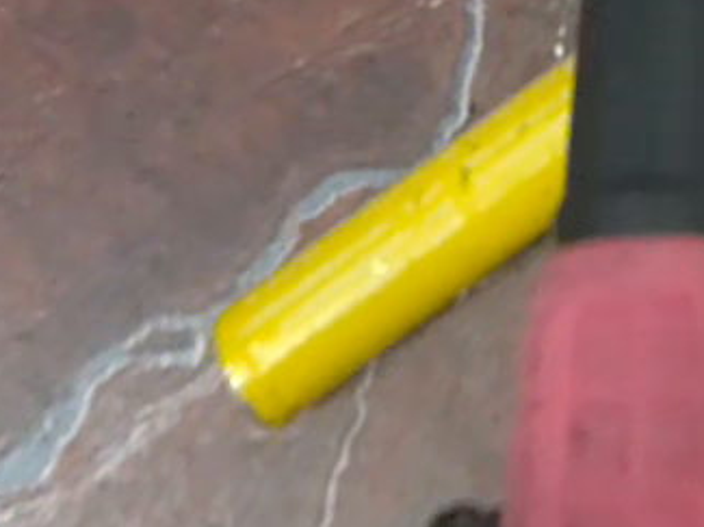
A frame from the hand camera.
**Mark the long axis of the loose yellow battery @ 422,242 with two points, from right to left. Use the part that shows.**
593,101 and 234,395

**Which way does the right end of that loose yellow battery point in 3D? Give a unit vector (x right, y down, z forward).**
(0.78, -0.57, -0.26)

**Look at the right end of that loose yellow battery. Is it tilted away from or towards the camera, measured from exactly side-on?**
Towards the camera

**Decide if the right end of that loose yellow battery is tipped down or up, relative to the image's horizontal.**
Up

